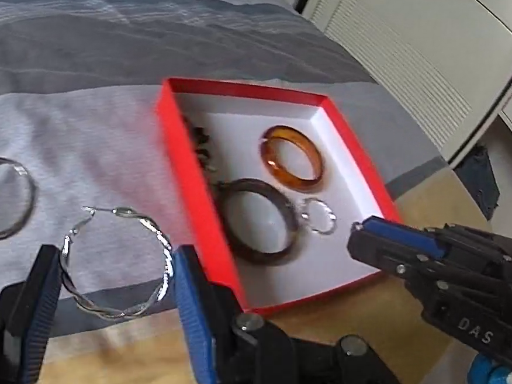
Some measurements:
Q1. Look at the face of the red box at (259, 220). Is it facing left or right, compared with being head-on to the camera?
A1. Right.

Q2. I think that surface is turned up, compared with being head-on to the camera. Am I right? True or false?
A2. True.

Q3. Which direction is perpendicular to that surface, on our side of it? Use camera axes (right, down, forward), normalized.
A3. [0.50, -0.54, -0.68]

